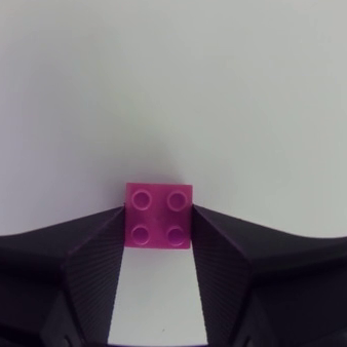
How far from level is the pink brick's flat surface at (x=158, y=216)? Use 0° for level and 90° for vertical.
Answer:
3 degrees
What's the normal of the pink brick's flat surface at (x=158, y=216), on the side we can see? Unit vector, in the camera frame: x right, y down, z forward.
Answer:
(0.05, -0.06, -1.00)
